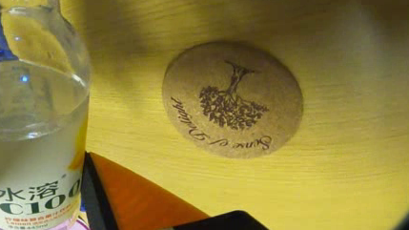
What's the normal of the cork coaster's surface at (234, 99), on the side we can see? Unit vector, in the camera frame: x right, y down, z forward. x=-0.40, y=0.60, z=-0.69
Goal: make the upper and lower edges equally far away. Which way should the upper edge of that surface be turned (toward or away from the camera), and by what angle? turn it 37° away from the camera
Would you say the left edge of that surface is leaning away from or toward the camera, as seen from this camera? away
